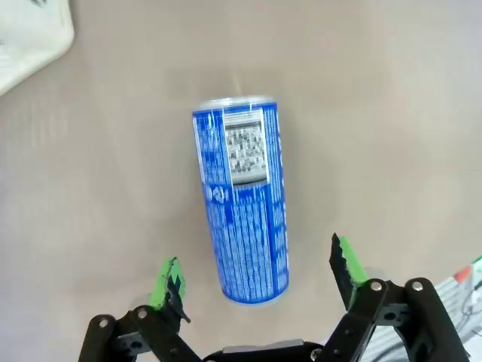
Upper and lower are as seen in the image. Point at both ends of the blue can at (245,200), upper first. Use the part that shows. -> (233,97) and (258,303)
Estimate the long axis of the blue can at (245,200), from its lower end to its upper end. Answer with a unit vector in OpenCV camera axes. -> [-0.12, -0.95, -0.28]
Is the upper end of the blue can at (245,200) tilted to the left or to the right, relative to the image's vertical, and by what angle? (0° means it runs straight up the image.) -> left by 7°
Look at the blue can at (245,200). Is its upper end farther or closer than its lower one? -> closer
